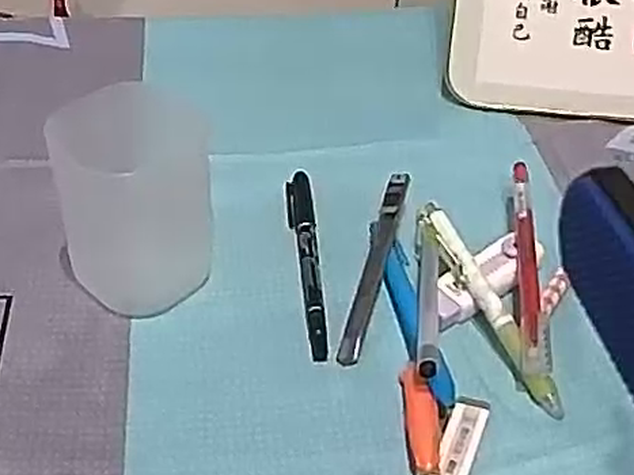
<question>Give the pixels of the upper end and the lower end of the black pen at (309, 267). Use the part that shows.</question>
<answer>(295, 170) and (323, 362)</answer>
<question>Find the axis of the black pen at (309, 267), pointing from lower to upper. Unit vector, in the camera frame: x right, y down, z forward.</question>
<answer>(-0.12, -0.69, 0.71)</answer>
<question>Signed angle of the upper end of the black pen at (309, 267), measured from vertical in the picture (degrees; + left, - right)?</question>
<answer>8</answer>
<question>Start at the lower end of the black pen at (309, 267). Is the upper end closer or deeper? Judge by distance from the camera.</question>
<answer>deeper</answer>
